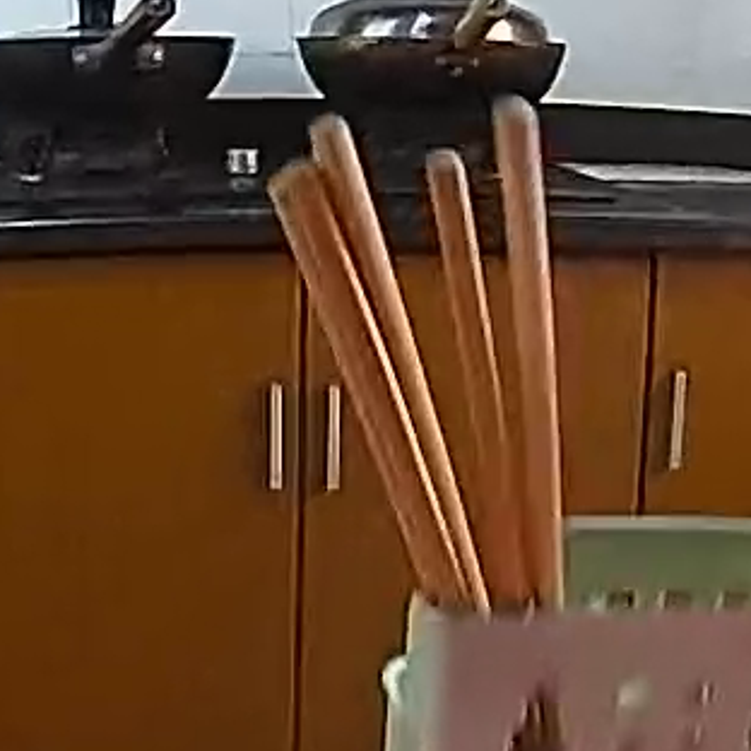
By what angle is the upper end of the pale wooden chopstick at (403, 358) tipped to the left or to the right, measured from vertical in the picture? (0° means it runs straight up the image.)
18 degrees left
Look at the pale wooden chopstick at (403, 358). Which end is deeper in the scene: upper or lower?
lower
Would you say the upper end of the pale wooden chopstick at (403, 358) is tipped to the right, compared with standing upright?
no
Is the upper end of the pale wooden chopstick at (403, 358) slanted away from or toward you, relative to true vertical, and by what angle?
22 degrees toward
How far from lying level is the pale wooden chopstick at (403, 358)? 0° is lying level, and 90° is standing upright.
62 degrees
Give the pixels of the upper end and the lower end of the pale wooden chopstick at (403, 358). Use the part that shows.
(322, 115) and (477, 603)
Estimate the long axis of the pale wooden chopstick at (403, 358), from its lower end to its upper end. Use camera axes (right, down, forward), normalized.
(-0.27, -0.81, -0.52)
